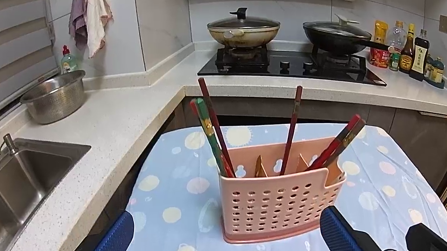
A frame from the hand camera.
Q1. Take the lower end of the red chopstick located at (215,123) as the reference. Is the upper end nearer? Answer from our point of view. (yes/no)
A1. yes

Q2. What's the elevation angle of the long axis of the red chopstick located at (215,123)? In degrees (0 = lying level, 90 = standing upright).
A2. 73°

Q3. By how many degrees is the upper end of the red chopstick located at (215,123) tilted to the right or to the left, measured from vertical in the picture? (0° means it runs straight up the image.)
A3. left by 18°

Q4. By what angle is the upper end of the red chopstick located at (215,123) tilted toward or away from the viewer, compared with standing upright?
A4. away by 11°

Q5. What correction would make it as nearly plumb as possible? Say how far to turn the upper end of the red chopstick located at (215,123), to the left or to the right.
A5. turn it right by 14°

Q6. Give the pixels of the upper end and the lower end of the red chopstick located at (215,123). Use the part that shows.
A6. (200,77) and (230,169)

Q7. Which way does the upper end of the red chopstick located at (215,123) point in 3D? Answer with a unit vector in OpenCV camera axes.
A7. x=-0.29, y=-0.90, z=-0.33

